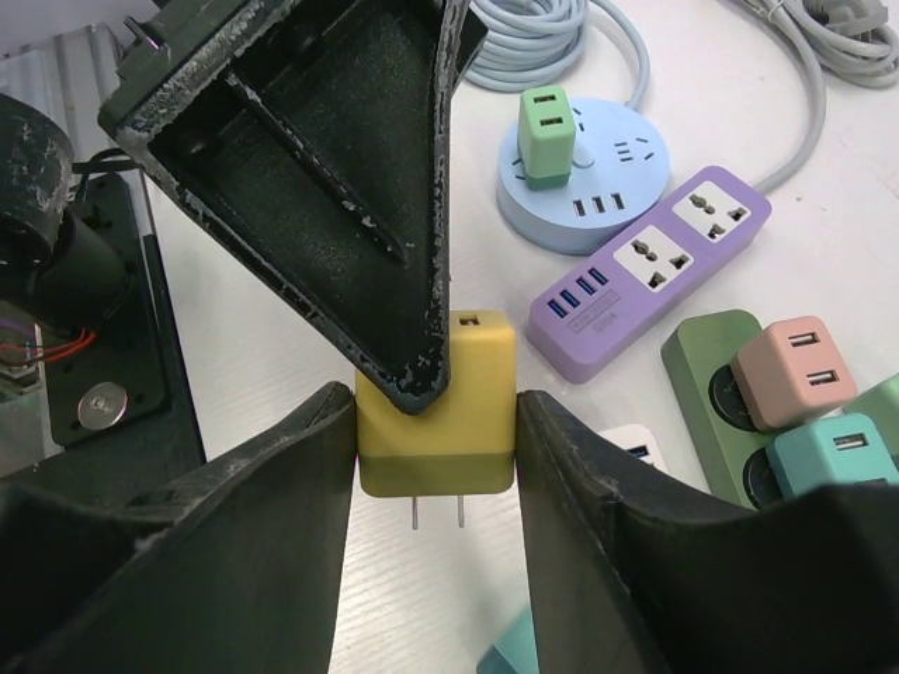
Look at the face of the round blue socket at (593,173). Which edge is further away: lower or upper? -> the upper edge
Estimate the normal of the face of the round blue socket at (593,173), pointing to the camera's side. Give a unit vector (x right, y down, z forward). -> x=-0.08, y=-0.42, z=-0.91
